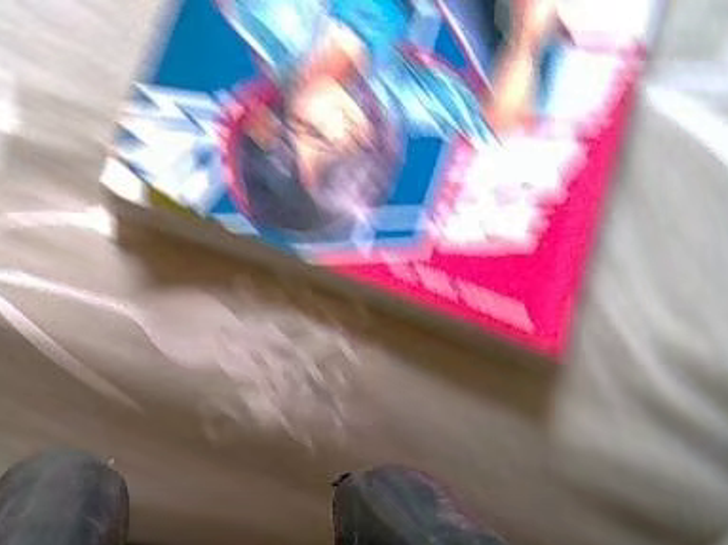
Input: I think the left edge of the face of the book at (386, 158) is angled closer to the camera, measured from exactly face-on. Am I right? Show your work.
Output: Normal (right, down, forward): x=0.28, y=-0.31, z=-0.91
Result: yes
